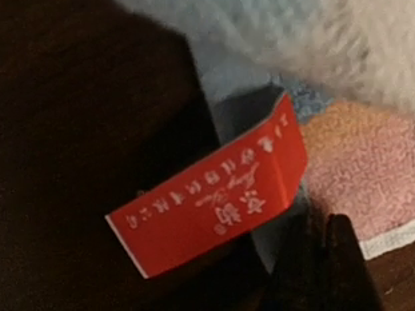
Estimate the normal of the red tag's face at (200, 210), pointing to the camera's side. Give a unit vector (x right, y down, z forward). [-0.02, 0.45, -0.90]
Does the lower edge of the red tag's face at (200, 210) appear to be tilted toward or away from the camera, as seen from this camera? away
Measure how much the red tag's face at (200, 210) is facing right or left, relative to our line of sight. 2° left
